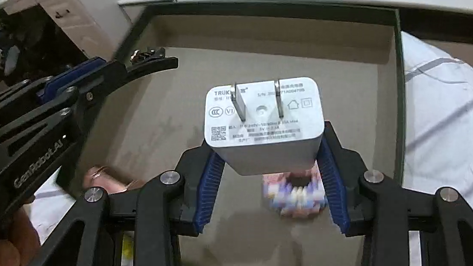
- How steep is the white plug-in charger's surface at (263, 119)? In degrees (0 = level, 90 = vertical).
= 7°
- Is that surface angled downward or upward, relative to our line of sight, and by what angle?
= 19° upward
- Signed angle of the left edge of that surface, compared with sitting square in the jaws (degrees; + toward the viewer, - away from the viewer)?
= -6
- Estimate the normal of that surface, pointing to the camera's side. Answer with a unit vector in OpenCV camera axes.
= x=-0.21, y=-0.27, z=-0.94
